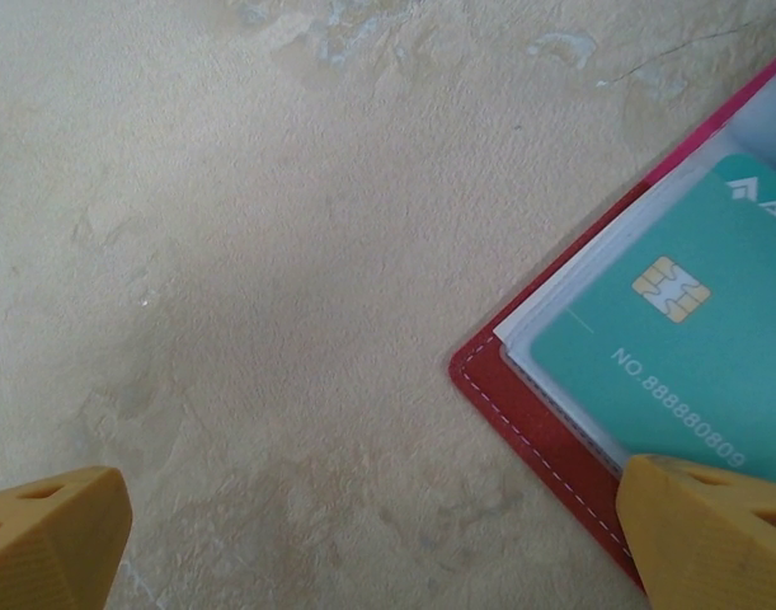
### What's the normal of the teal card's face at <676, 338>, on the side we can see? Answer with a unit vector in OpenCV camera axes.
[-0.29, -0.17, -0.94]

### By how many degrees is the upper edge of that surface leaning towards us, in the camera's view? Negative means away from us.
-7

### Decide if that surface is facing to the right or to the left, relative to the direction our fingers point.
Left

